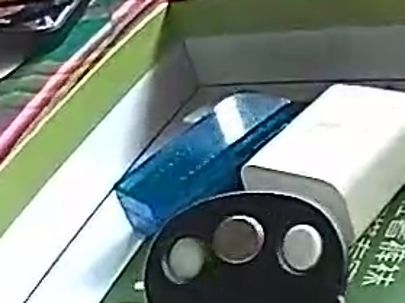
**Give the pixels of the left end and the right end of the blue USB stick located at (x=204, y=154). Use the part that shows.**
(x=123, y=218) and (x=285, y=91)

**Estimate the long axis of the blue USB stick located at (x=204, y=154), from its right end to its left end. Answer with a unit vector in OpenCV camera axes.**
x=-0.75, y=0.58, z=-0.31

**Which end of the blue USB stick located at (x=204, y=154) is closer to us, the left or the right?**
Left

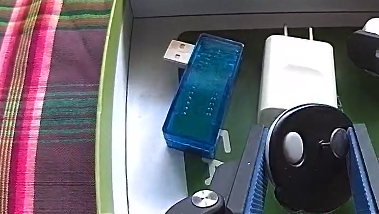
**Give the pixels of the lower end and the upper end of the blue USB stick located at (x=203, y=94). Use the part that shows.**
(x=185, y=152) and (x=222, y=36)

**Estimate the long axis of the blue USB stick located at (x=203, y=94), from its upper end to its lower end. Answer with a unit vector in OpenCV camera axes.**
x=-0.29, y=0.86, z=-0.42

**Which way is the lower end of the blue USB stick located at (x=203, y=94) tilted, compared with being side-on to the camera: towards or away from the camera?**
Towards

